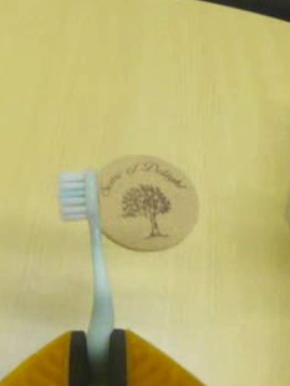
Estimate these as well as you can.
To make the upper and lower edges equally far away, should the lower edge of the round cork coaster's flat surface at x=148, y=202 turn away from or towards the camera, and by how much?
turn it away from the camera by 28°

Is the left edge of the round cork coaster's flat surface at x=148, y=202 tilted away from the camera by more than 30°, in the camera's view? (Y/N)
N

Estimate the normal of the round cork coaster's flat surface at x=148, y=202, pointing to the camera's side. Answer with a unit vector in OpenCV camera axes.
[0.21, -0.48, -0.85]

